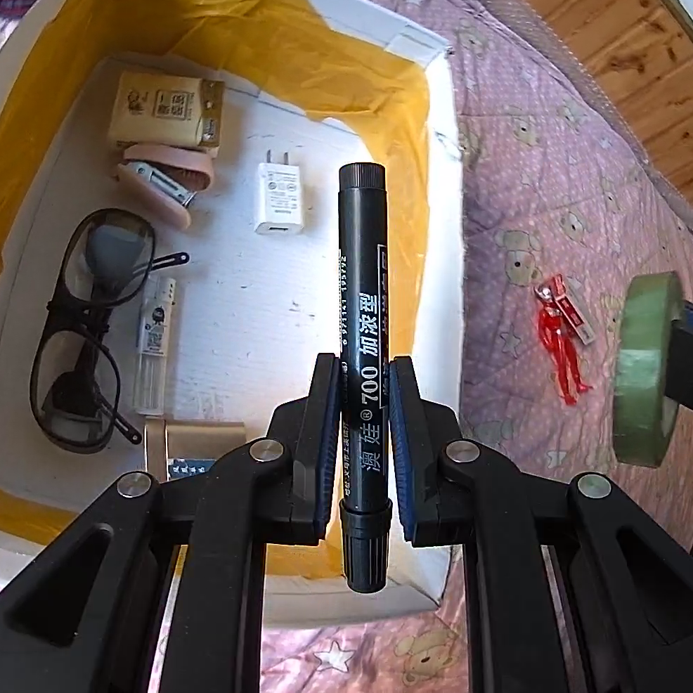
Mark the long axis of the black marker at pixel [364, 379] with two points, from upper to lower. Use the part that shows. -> [361, 162] and [366, 593]
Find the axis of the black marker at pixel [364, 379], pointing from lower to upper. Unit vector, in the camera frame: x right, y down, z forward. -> (-0.01, -1.00, -0.06)
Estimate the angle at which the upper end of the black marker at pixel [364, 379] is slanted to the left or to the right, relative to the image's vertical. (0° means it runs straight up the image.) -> 1° left
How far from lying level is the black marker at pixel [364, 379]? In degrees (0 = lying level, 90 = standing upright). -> 10°
